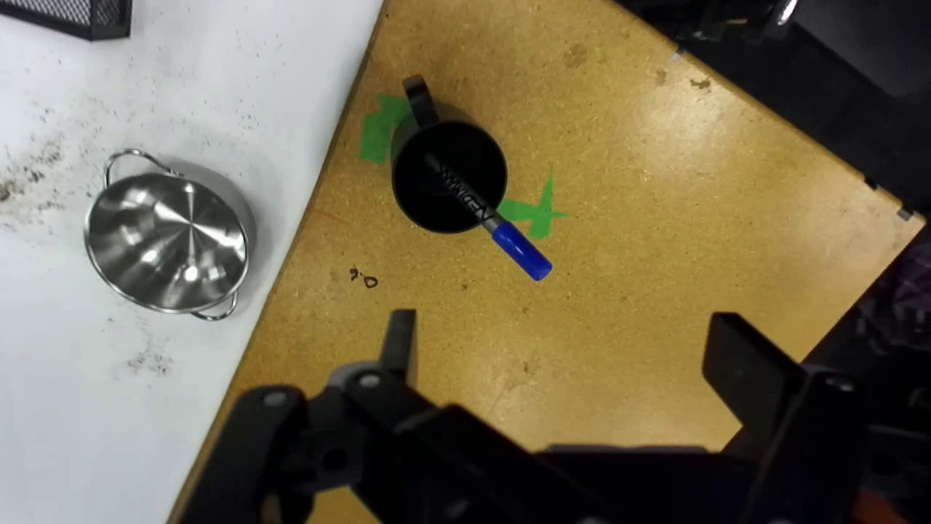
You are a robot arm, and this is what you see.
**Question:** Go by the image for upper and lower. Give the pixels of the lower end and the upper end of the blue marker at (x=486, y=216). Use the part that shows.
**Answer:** (x=545, y=276) and (x=427, y=155)

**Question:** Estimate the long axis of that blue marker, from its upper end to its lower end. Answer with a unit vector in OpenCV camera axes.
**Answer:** (0.63, 0.68, -0.37)

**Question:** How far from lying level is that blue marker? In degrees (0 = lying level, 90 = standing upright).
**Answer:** 45°

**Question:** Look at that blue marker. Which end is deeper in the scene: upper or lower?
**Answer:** upper

